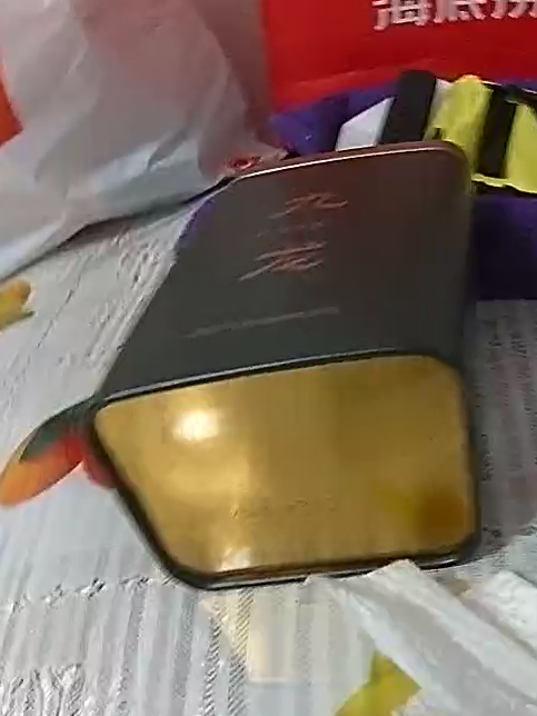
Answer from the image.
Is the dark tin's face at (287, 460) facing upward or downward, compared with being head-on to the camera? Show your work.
Normal (right, down, forward): [-0.18, 0.59, -0.79]
Result: Downward.
